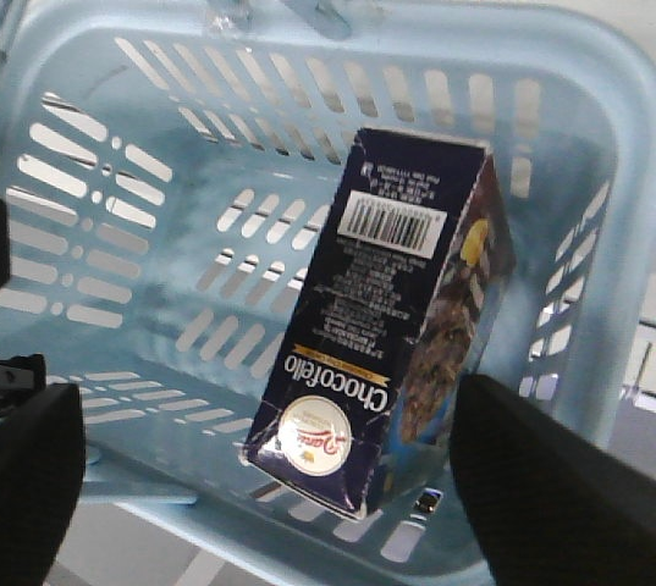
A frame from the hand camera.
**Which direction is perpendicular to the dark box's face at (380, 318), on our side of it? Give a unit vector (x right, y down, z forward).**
(-0.26, -0.19, -0.95)

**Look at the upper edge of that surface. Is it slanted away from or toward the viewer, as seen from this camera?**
Away from the viewer

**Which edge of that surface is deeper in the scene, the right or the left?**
The left edge

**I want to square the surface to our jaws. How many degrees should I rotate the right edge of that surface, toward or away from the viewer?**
Turn it away from the viewer by 22°

